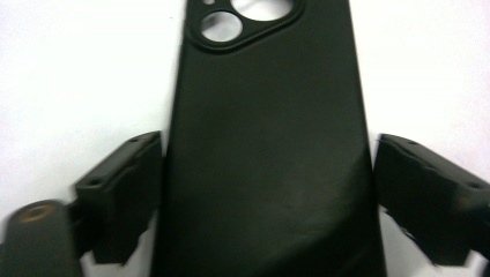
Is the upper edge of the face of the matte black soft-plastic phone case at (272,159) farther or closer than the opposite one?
Farther.

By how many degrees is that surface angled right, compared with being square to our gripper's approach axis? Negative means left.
-1

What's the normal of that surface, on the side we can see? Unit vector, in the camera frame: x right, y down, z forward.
(-0.01, -0.27, -0.96)

